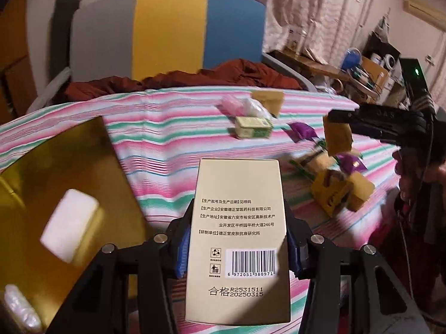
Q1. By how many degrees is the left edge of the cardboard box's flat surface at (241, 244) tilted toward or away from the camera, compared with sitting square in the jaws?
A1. 0°

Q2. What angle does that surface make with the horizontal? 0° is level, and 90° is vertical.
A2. 12°

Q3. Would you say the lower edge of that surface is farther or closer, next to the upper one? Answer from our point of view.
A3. closer

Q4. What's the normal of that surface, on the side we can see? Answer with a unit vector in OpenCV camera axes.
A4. [-0.05, -0.61, -0.79]

